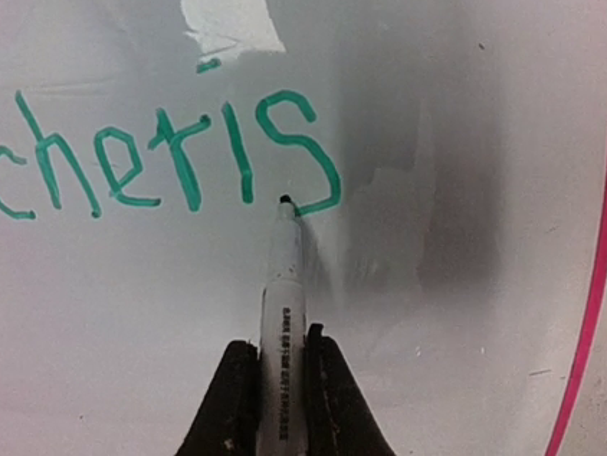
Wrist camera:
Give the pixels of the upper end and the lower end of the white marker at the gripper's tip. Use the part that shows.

287,196 and 280,455

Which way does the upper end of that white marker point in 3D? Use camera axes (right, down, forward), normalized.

x=-0.02, y=-0.53, z=0.85

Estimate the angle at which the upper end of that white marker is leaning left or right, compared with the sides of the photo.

right by 2 degrees

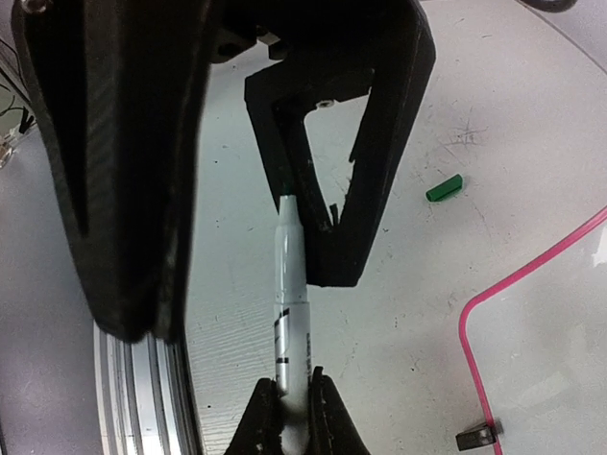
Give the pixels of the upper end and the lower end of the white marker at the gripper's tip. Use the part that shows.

291,196 and 296,454

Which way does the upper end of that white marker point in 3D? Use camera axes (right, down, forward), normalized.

x=-0.03, y=-0.97, z=0.25

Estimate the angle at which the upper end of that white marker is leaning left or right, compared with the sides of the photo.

left by 1 degree

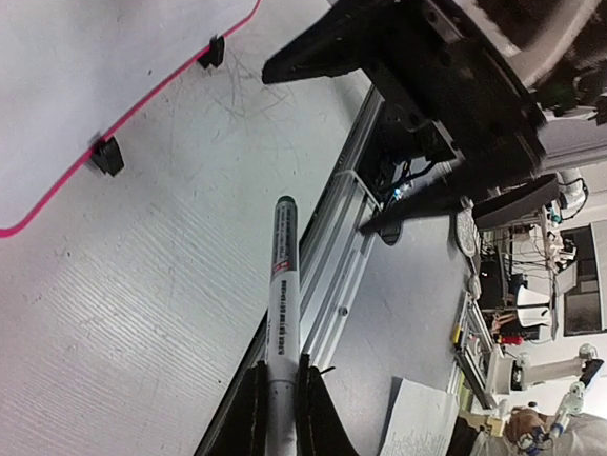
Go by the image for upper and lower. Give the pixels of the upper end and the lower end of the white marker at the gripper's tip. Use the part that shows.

289,196 and 279,455

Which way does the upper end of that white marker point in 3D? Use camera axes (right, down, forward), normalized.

x=-0.01, y=-0.61, z=0.79

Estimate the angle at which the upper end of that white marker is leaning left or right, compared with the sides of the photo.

right by 2 degrees

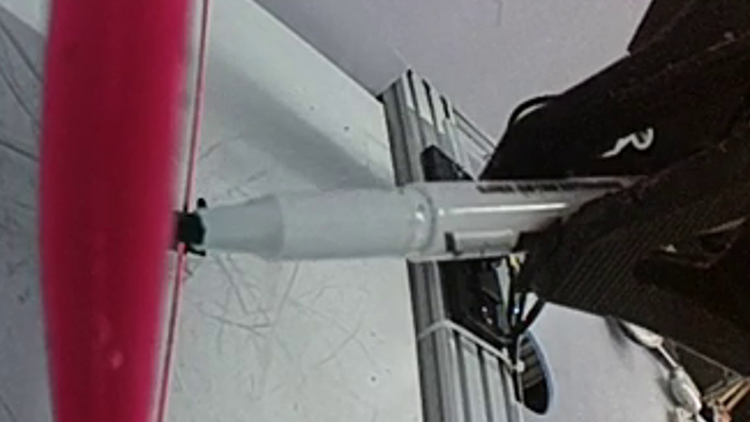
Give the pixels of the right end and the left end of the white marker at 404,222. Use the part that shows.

627,198 and 181,237

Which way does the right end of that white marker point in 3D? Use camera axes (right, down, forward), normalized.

x=0.85, y=-0.06, z=0.52

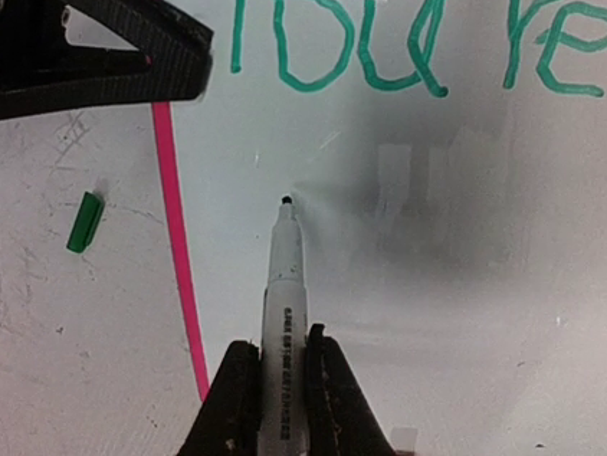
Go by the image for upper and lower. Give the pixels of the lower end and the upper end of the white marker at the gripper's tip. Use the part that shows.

281,455 and 287,196

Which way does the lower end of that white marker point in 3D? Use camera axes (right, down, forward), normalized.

x=0.02, y=0.62, z=-0.79

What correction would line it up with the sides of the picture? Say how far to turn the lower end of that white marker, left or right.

turn it right by 1 degree

